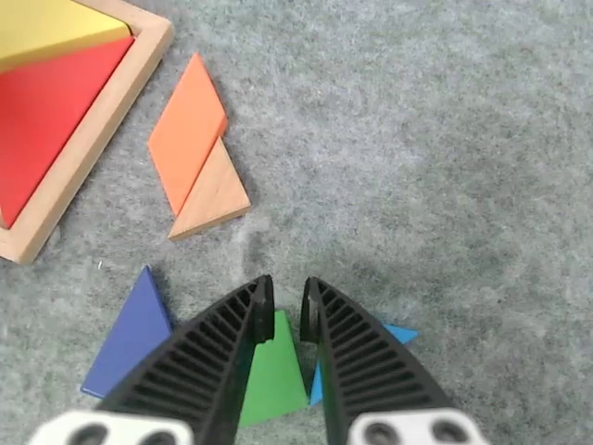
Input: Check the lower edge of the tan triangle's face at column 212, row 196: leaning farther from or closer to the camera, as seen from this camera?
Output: closer
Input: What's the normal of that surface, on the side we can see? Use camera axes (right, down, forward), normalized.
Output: [0.02, -0.25, -0.97]
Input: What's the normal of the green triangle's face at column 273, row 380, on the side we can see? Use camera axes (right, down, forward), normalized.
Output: [0.10, -0.24, -0.97]
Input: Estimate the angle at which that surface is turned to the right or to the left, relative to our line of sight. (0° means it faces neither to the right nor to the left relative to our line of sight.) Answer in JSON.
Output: {"direction": "right", "degrees": 3}
